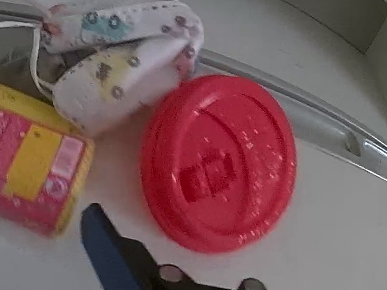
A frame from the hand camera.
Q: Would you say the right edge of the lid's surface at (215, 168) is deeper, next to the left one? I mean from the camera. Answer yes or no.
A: Yes.
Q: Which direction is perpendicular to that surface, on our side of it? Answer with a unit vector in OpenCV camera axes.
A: [0.36, -0.07, -0.93]
